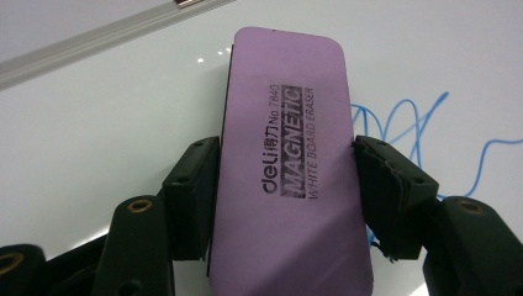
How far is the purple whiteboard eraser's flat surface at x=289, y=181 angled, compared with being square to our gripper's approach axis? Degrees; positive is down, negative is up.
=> -40
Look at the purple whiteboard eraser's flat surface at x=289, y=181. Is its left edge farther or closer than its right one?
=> Closer.
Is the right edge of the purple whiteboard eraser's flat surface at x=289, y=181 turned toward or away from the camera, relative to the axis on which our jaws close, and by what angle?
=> Away by 7 degrees.
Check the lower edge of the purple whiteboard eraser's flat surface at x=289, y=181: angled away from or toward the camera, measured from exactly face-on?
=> Toward.
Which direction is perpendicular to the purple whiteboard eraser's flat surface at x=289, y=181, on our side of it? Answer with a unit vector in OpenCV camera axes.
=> [0.12, -0.39, -0.91]
